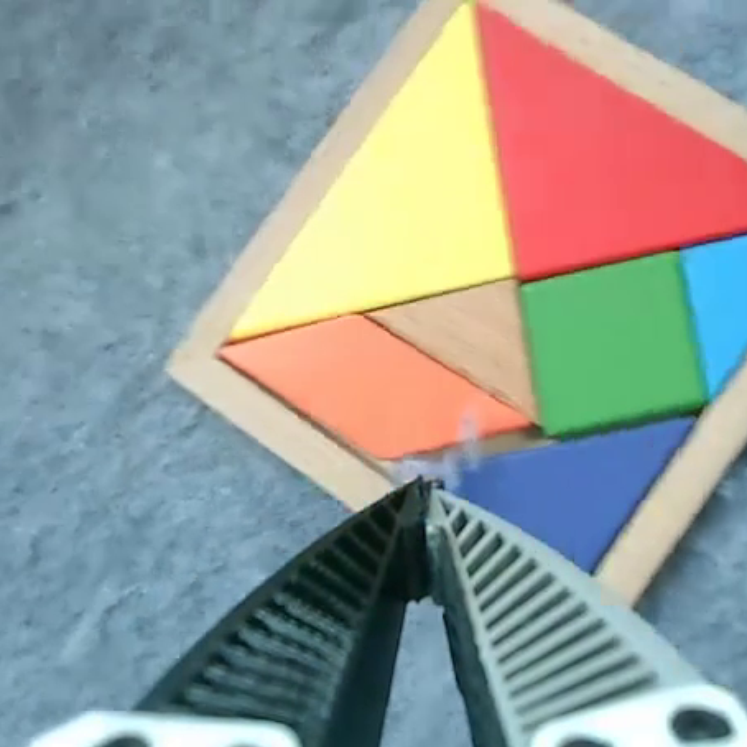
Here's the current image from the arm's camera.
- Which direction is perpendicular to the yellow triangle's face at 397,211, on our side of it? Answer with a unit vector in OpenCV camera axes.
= x=-0.29, y=-0.15, z=-0.94
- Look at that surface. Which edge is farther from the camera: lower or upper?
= Upper.
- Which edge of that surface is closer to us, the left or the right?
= Right.
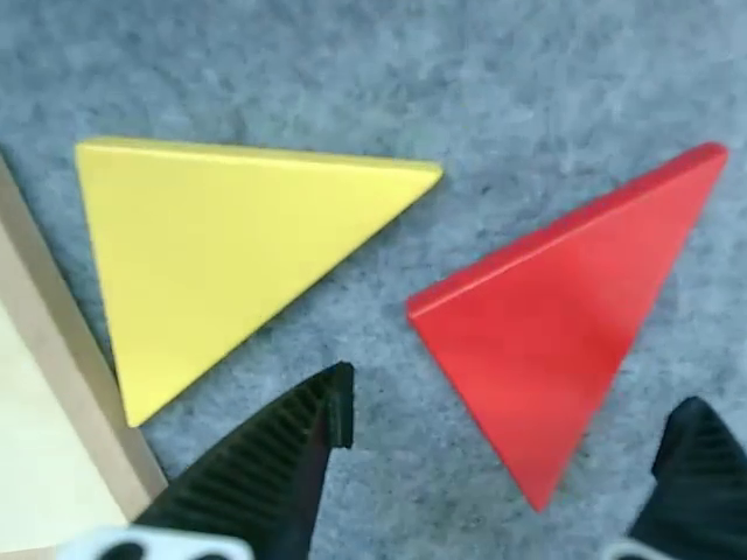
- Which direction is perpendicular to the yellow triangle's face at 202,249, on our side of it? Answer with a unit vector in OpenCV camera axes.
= x=-0.05, y=0.42, z=-0.91
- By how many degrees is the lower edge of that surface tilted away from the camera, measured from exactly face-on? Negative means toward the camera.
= 23
